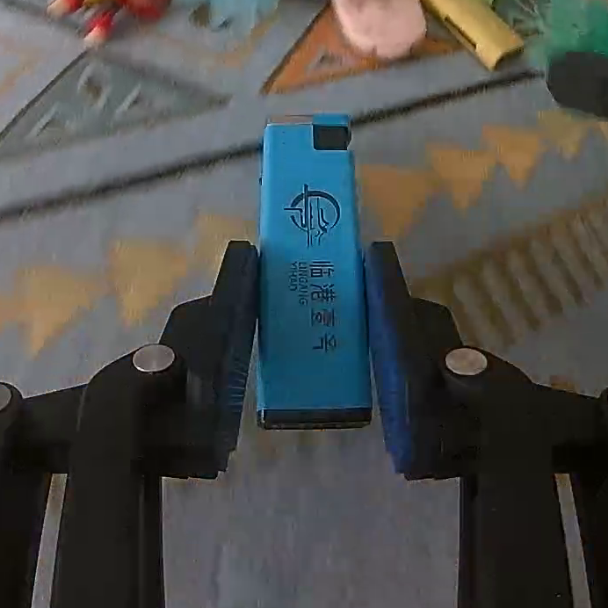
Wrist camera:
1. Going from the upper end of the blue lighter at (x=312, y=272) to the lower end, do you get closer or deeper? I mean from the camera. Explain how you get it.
Ends: lower (x=316, y=429); upper (x=308, y=114)
Axis, upper to lower (right, down, forward): x=0.01, y=0.93, z=-0.36
Result: closer
